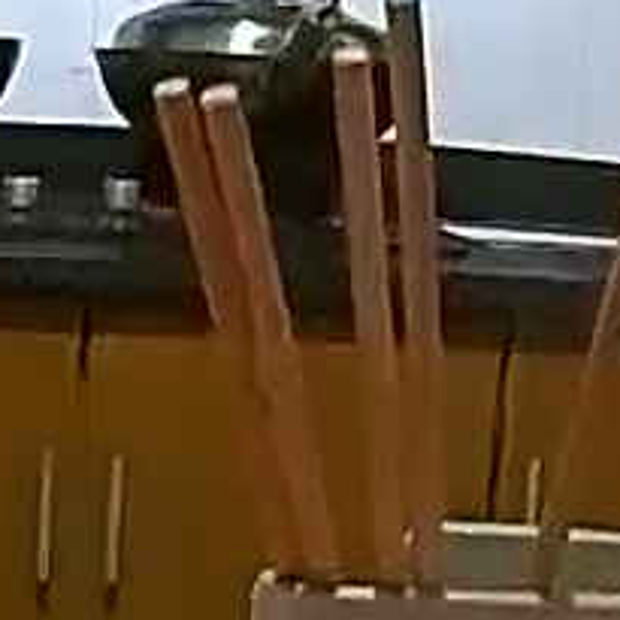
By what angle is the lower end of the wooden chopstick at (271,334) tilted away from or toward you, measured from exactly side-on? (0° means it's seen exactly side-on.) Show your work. Ends: lower (323,583); upper (214,85)
Axis, upper to lower (right, down, forward): x=0.16, y=0.82, z=0.55
Result: 35 degrees away
